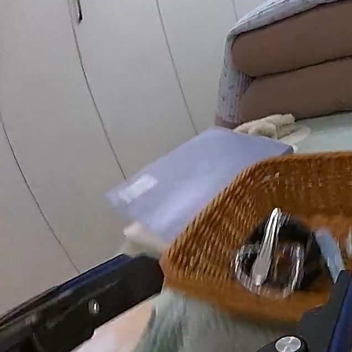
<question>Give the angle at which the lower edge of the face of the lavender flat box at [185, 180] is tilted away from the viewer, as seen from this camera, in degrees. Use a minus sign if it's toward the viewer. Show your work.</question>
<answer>Normal (right, down, forward): x=-0.24, y=-0.84, z=-0.50
Result: -58</answer>
